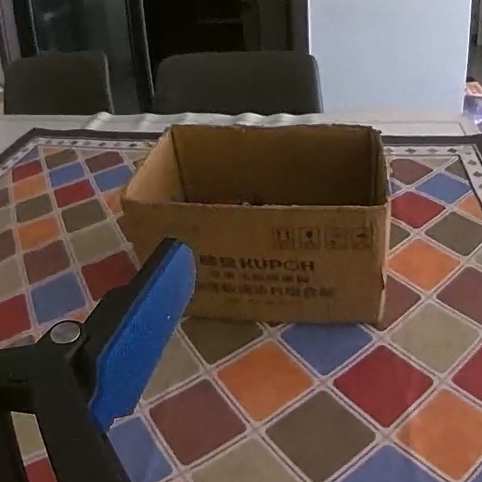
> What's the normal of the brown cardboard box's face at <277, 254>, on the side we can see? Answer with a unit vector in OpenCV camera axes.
[-0.21, 0.66, -0.72]
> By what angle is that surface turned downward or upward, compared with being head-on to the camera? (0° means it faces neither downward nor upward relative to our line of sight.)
down by 44 degrees
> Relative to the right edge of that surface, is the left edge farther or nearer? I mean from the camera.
farther
